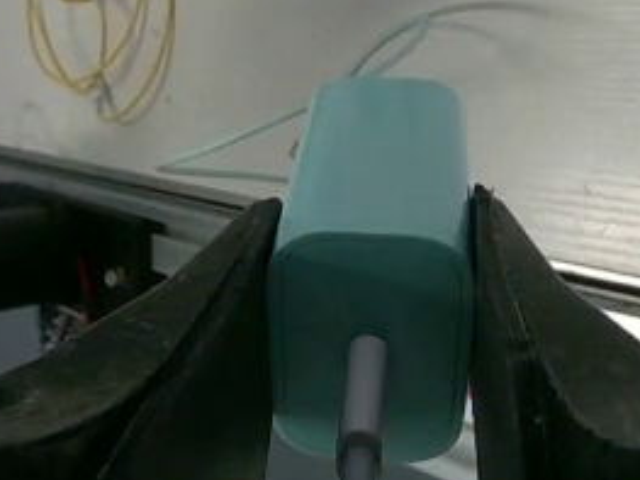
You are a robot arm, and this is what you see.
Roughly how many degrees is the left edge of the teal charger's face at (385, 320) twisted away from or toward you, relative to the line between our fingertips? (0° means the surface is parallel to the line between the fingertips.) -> away by 2°
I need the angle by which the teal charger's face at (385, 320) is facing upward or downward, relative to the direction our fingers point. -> up by 30°
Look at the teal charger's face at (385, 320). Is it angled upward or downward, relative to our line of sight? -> down
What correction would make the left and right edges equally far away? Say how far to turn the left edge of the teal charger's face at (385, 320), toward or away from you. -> turn it toward me by 4°
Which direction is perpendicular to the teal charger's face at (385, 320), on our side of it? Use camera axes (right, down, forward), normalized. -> (-0.13, 0.47, -0.87)
